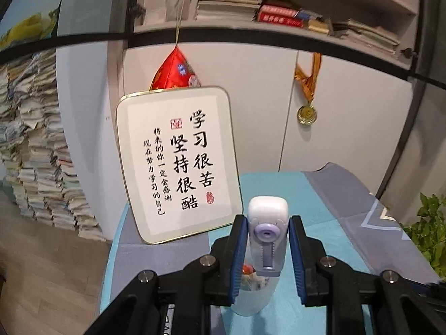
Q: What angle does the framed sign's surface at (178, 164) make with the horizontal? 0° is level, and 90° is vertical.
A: 64°.
